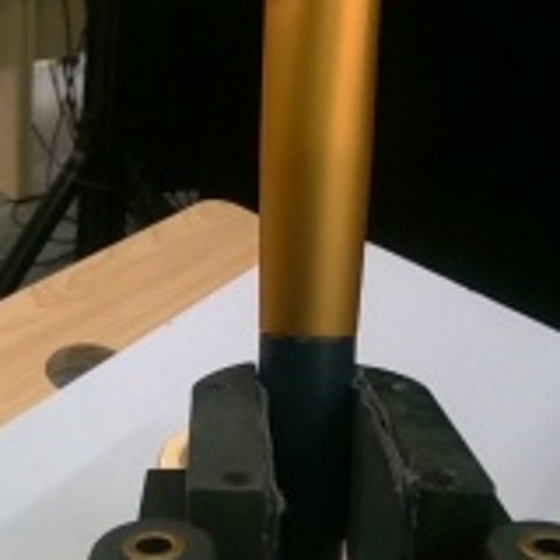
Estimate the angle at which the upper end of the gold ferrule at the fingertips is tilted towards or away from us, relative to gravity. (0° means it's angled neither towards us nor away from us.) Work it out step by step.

Ends: upper (x=327, y=1); lower (x=307, y=336)
Axis, lower to upper (right, down, forward): (0.04, -0.98, -0.18)
Up: (0.20, -0.84, -0.50)
Result: away by 19 degrees

